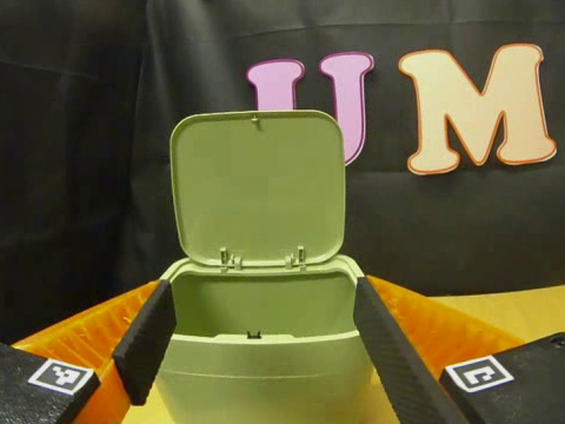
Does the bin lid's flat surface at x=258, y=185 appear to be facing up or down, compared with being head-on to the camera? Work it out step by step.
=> Normal (right, down, forward): x=0.03, y=0.35, z=-0.93
Result: down
